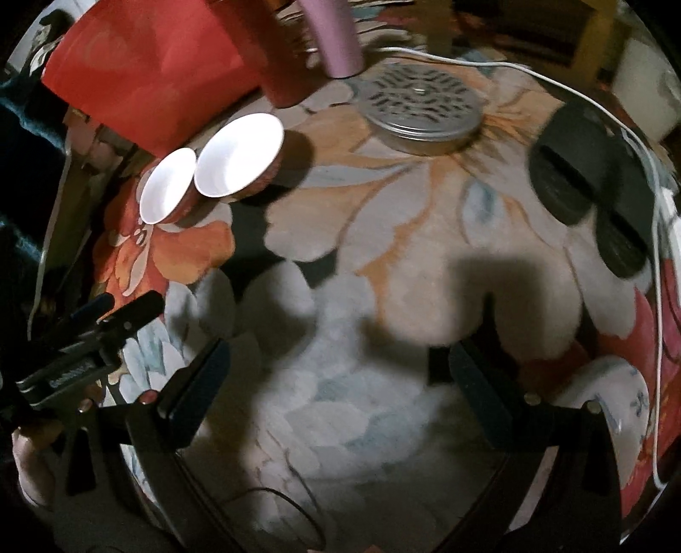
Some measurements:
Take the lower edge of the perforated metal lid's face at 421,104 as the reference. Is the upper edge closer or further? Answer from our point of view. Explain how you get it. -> Normal (right, down, forward): (-0.22, -0.24, -0.95)
Result: Further.
